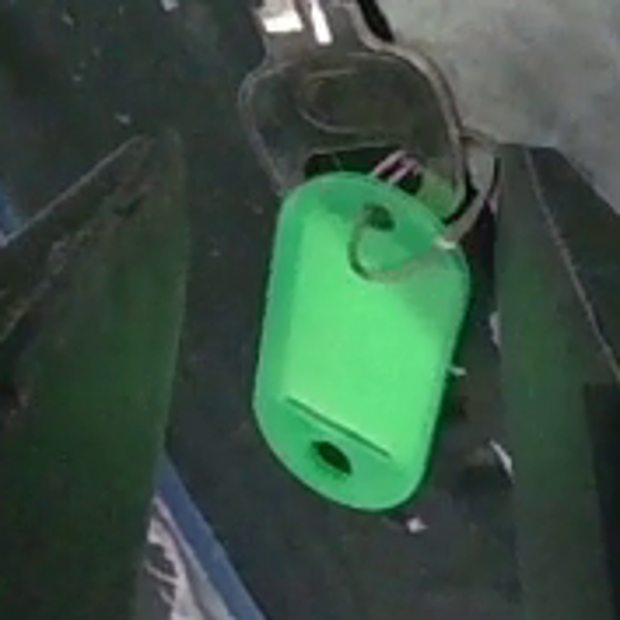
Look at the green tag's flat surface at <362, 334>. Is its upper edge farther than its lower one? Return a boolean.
false
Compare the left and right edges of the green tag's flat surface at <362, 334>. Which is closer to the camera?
right
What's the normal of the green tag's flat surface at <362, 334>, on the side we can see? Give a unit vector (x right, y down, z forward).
[-0.41, 0.53, -0.74]
